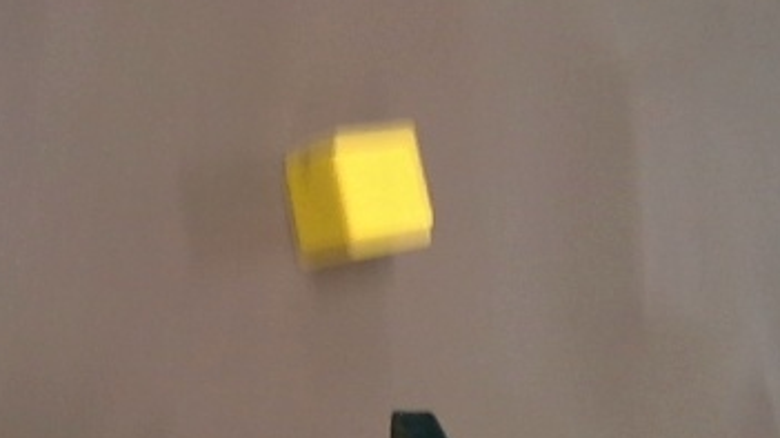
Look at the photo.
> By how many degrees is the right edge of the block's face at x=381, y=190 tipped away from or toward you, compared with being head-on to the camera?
35° away from me
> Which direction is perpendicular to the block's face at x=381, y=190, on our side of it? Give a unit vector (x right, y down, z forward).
[0.57, -0.14, -0.81]
